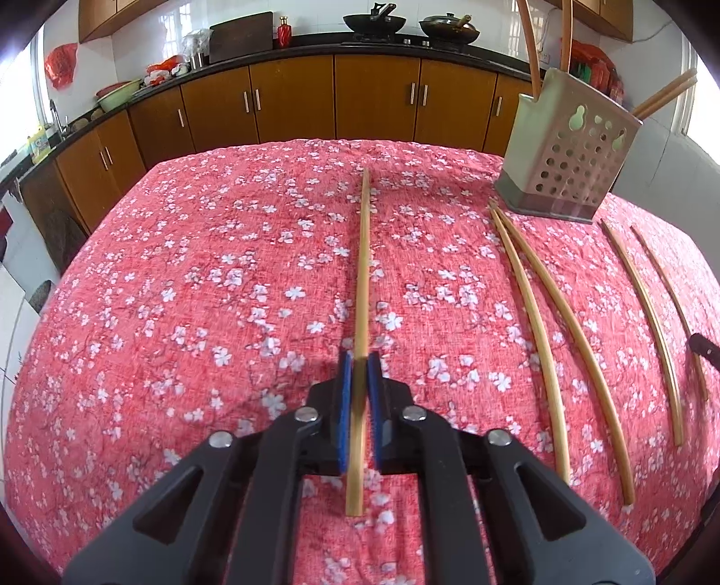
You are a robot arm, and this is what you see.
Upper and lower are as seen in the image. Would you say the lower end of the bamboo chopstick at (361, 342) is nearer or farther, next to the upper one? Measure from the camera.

Nearer

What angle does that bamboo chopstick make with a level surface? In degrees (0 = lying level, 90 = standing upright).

0 degrees

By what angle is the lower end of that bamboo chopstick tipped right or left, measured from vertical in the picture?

Left by 2 degrees

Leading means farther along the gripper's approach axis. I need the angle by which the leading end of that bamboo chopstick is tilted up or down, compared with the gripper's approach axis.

Up by 36 degrees

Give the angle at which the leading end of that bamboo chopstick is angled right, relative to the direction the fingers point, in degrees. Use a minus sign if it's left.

3

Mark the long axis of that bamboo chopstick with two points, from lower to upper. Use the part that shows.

(355, 516) and (366, 167)

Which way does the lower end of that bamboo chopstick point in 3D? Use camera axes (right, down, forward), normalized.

[-0.03, 0.78, -0.62]

